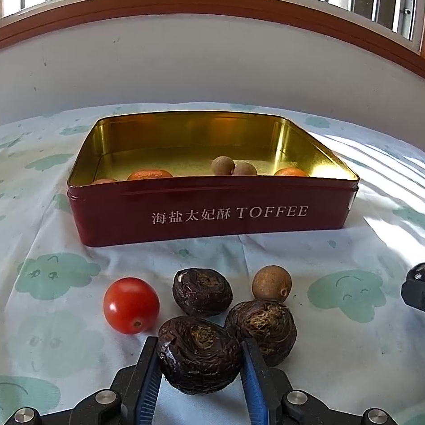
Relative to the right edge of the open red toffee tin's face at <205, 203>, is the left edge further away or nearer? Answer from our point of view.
Nearer.
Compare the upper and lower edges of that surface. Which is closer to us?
Upper.
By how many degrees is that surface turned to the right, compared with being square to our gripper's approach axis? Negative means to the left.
11
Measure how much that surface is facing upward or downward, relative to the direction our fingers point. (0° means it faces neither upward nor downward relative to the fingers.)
Down by 31 degrees.
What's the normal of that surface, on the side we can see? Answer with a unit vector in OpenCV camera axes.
[0.21, 0.55, -0.81]
